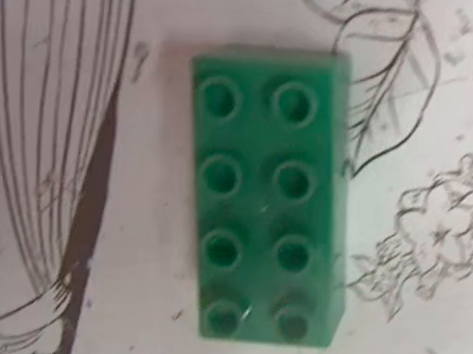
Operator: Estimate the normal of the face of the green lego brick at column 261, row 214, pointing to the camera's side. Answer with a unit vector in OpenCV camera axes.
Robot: [-0.30, 0.24, -0.92]
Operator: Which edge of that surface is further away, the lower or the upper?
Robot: lower
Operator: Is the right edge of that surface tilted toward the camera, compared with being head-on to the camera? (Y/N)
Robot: Y
